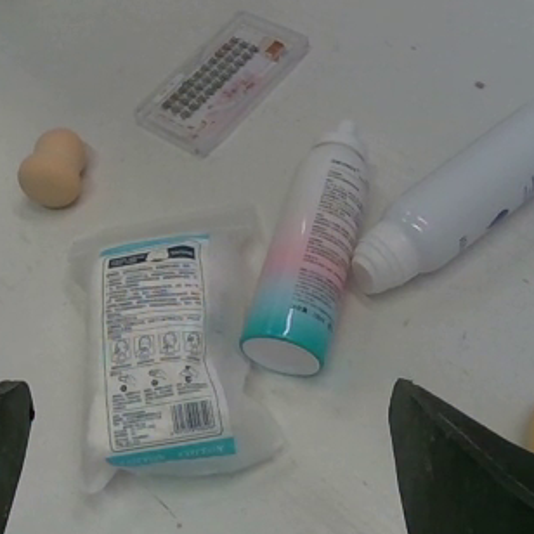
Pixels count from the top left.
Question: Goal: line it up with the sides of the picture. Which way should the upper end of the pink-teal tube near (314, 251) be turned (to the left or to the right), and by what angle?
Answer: Turn it 18 degrees to the left.

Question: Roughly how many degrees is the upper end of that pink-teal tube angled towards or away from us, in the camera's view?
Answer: 33 degrees away from us.

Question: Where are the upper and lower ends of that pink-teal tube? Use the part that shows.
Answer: (355, 125) and (274, 372)

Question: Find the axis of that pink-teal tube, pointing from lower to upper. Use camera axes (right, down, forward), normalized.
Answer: [0.29, -0.82, 0.48]

